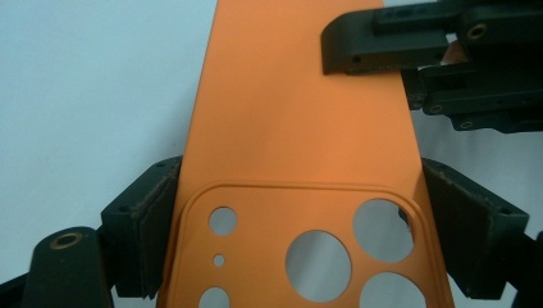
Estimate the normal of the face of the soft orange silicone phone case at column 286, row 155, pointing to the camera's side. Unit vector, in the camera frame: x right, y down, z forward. (0.01, -0.37, -0.93)
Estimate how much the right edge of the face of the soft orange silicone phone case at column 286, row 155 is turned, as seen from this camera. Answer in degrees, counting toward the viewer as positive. -4
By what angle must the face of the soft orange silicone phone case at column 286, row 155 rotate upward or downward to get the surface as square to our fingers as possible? Turn it 39 deg down.
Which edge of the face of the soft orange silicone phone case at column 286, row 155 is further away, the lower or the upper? Upper.
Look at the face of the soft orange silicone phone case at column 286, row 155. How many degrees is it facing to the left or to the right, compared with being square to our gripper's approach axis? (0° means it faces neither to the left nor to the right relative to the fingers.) 1 deg right.
